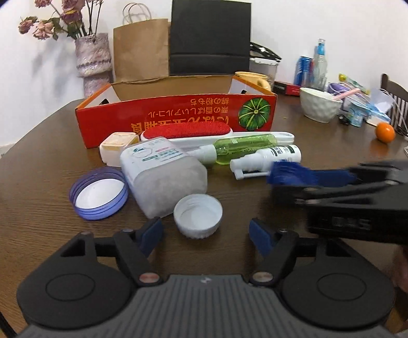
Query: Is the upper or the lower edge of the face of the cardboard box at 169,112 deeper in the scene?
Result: The lower edge
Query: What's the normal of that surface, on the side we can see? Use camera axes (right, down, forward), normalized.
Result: (0.20, 0.60, -0.78)
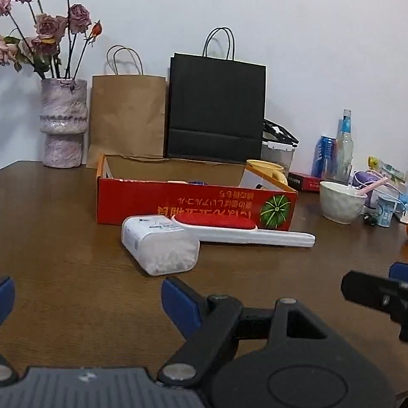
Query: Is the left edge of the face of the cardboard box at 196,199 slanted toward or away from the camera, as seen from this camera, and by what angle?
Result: Toward the camera by 16 deg
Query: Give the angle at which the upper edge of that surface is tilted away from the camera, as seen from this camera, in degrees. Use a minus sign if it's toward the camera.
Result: -20
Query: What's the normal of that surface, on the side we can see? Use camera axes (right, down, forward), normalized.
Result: (0.27, 0.34, -0.90)
